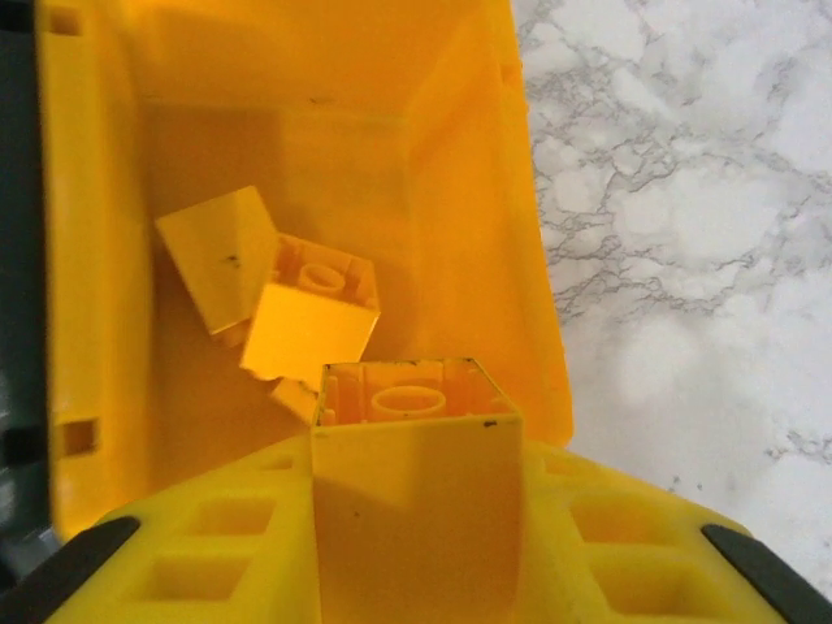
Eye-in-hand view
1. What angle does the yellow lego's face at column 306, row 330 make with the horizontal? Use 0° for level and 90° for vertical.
35°.
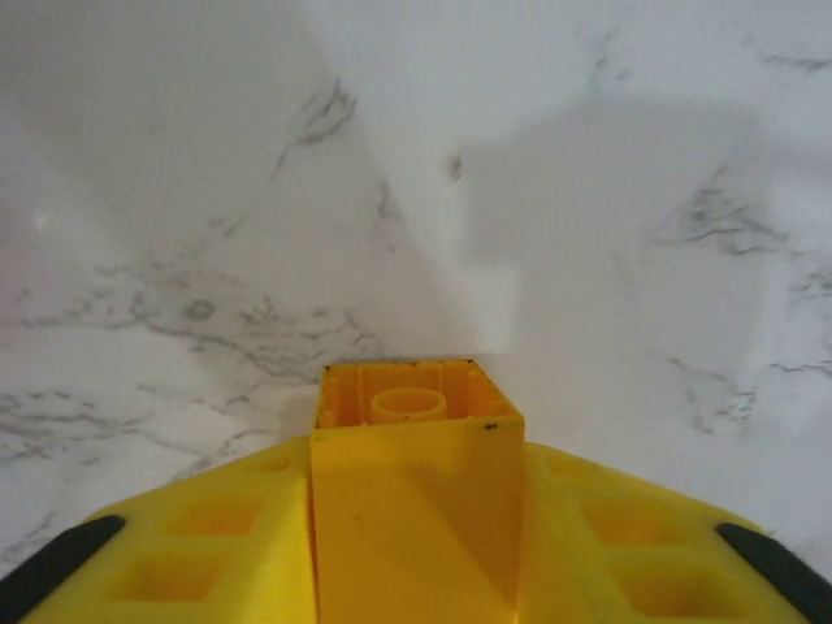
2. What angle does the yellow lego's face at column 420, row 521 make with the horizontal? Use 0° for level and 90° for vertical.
3°.
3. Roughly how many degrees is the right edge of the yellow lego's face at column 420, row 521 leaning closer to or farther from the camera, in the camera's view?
10° farther.
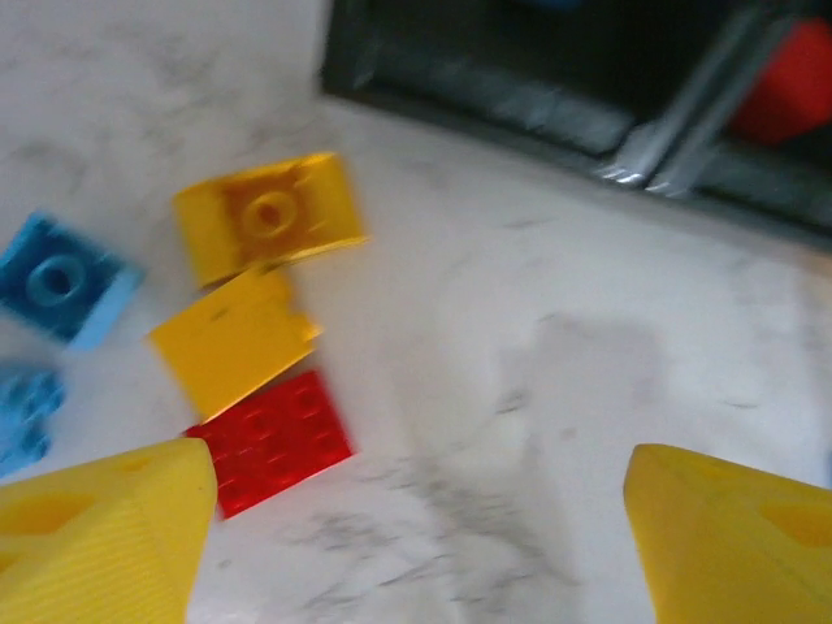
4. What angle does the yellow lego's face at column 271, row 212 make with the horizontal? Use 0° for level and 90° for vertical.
3°.
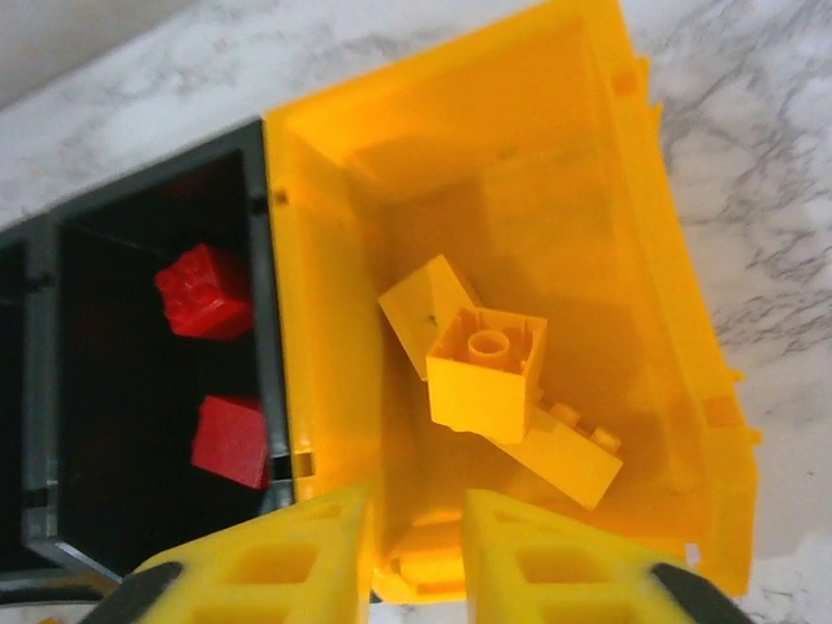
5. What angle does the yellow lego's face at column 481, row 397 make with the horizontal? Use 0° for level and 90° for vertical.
34°.
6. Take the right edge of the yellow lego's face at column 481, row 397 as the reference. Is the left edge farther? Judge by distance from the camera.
Yep.
